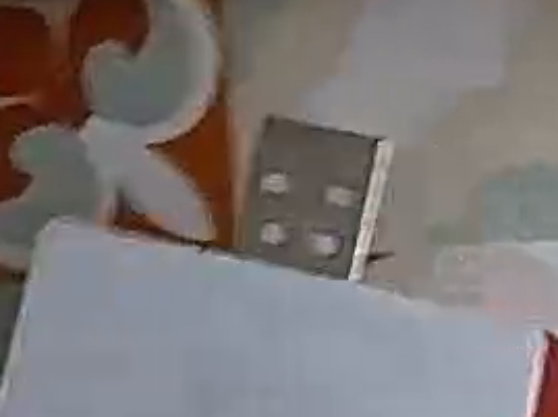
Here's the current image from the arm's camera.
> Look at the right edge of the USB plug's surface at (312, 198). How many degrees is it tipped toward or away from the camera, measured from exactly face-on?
Toward by 2°.
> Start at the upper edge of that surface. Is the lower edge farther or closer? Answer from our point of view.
Closer.
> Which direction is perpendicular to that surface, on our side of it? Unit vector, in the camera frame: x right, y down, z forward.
x=-0.05, y=-0.20, z=-0.98
